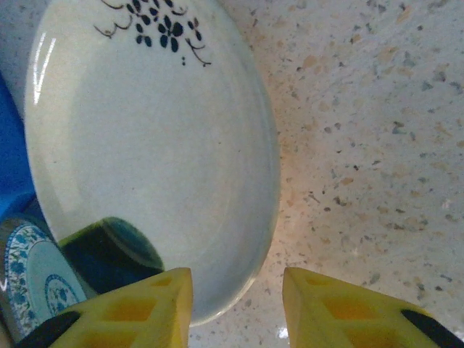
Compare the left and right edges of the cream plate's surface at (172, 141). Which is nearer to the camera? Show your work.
Normal (right, down, forward): (-0.52, 0.18, -0.83)
Result: right
